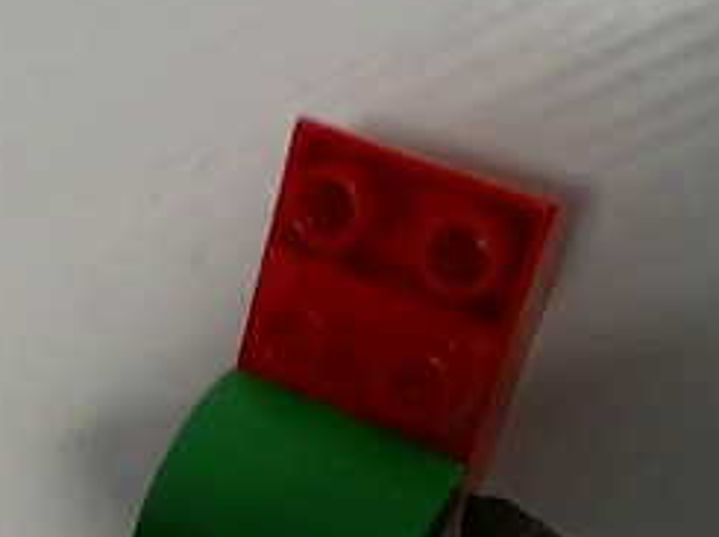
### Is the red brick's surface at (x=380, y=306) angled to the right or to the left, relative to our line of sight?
To the left

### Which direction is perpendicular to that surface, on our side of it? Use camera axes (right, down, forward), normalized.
x=-0.30, y=0.10, z=-0.95

